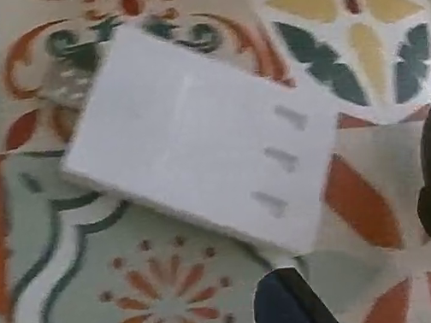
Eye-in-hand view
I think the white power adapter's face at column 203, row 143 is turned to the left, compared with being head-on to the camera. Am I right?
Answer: no
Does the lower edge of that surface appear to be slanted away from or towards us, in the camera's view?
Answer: towards us
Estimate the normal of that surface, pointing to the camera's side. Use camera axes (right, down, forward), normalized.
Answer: x=0.30, y=-0.26, z=-0.92
